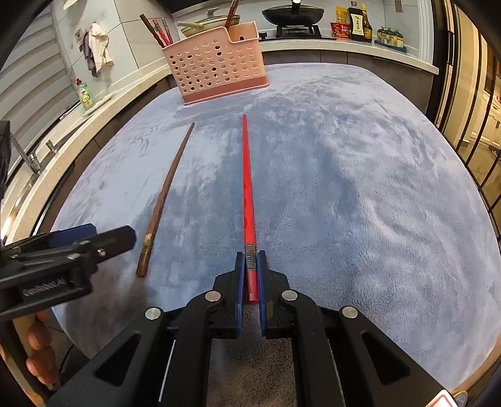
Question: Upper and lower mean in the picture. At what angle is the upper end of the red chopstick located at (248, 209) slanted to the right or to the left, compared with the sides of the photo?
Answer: 3 degrees left

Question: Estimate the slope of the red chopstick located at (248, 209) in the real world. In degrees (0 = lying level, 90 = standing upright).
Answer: 2 degrees

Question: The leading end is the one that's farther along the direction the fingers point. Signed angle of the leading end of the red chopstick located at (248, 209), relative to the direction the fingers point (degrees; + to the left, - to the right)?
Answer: 3

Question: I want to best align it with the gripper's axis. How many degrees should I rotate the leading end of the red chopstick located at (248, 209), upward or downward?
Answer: Turn it 36 degrees down

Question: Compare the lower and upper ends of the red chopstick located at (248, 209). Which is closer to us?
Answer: Lower

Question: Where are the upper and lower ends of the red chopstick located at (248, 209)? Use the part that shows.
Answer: (244, 114) and (253, 304)

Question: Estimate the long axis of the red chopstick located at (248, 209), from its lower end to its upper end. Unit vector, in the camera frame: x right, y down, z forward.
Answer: x=-0.04, y=-0.76, z=0.65

